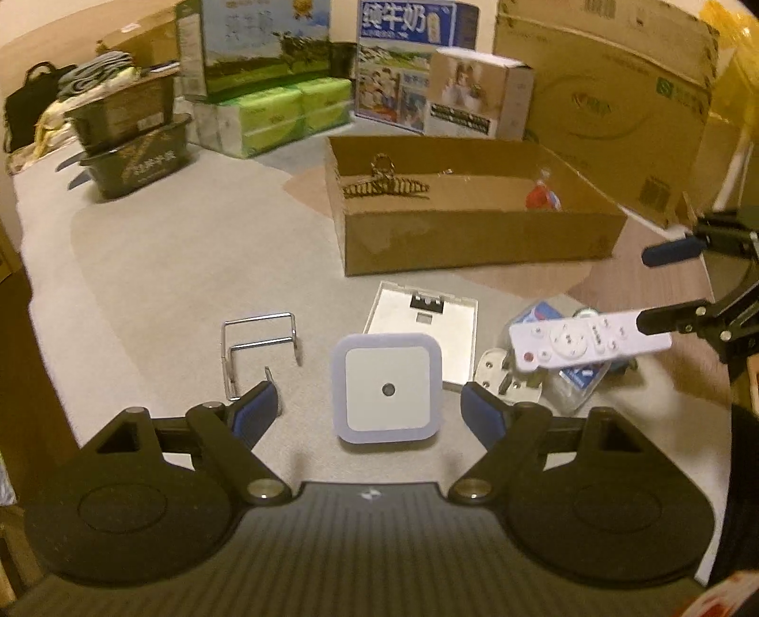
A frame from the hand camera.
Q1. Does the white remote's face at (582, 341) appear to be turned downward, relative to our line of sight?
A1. No

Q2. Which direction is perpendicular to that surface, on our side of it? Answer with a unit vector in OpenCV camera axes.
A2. (-0.10, -0.56, -0.83)

